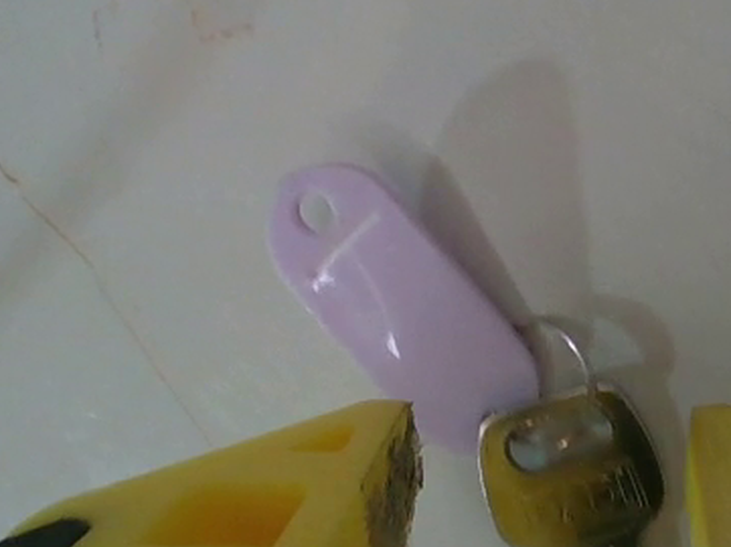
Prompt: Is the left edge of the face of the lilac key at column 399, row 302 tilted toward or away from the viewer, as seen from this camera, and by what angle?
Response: 31 degrees away

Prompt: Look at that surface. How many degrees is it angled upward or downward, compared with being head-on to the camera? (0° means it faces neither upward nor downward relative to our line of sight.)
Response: 10 degrees down

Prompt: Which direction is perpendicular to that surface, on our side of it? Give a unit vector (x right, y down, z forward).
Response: x=-0.54, y=0.11, z=-0.83

